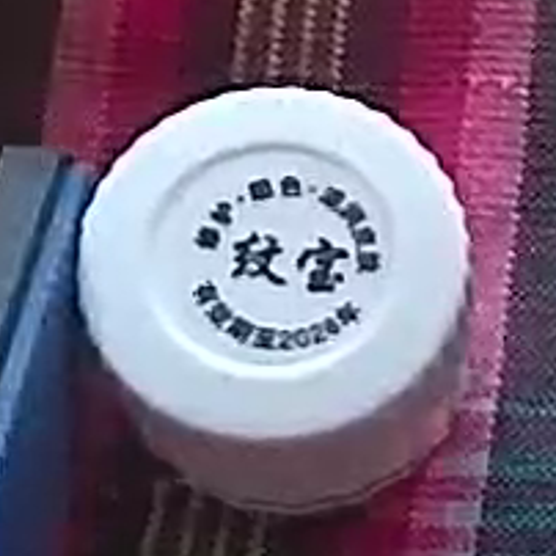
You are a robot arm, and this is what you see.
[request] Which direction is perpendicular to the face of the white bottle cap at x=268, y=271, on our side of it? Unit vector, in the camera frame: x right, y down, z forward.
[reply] [-0.05, -0.10, -0.99]
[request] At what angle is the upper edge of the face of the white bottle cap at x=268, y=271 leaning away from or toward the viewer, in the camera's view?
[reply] away by 6 degrees
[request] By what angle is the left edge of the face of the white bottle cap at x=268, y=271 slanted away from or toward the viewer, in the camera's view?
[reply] away by 3 degrees
